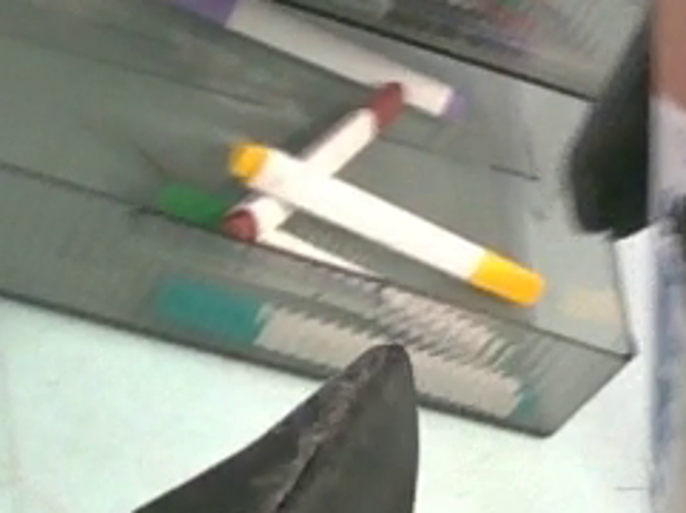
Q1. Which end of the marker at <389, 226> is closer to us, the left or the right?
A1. left

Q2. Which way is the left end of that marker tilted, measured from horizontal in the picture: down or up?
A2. up

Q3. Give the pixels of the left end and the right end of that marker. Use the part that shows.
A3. <231, 153> and <540, 296>

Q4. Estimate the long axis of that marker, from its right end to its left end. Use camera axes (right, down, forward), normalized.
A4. (-0.80, -0.35, -0.49)

